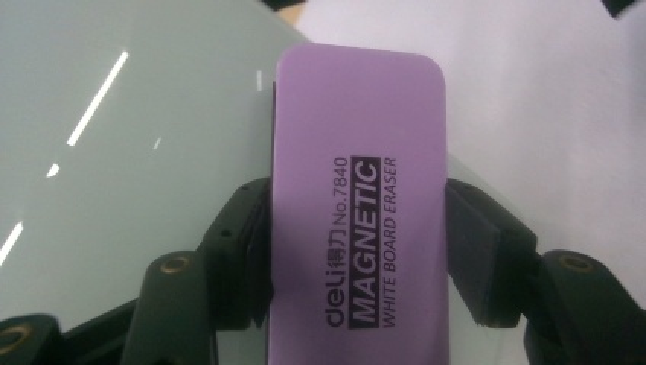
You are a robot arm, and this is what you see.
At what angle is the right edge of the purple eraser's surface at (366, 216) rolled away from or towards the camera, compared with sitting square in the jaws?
Away by 8°
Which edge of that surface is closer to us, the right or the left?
Left
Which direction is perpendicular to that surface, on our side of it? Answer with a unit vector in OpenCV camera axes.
(0.14, -0.12, -0.98)
